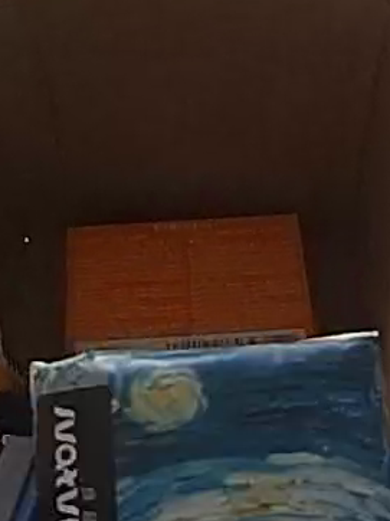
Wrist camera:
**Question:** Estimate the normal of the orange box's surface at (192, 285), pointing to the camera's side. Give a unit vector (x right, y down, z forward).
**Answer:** x=-0.03, y=-0.52, z=-0.85

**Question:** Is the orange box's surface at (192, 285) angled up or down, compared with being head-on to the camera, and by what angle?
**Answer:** 30° up

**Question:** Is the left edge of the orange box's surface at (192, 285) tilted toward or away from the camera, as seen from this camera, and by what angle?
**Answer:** 2° away

